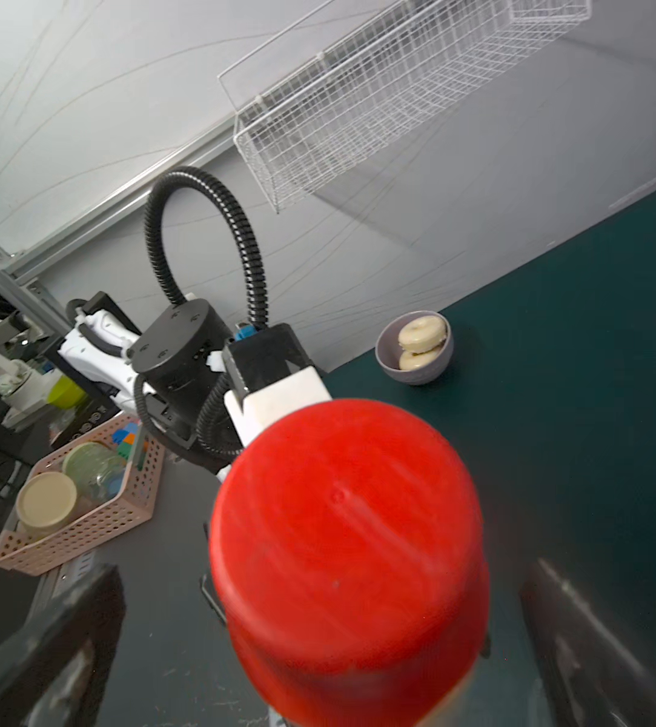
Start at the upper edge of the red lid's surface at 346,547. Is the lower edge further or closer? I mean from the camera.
closer
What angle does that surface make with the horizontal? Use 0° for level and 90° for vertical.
17°
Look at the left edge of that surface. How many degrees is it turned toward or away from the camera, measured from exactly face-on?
away by 6°
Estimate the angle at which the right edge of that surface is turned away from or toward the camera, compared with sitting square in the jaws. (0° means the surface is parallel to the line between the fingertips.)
toward by 9°
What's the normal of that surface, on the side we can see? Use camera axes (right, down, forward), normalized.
(-0.13, -0.71, -0.69)
